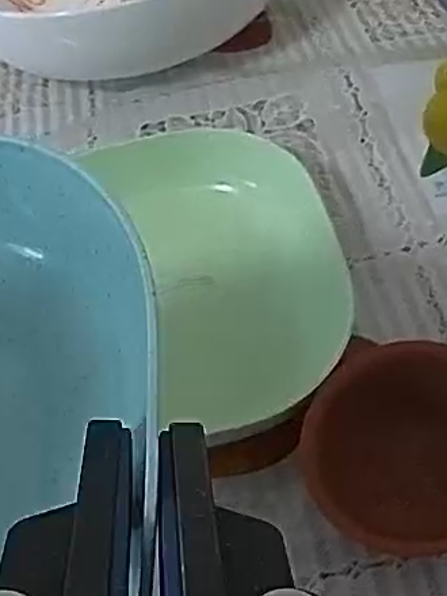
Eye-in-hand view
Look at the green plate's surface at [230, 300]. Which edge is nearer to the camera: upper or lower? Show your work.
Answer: Normal (right, down, forward): (-0.12, -0.60, -0.79)
Result: Lower.
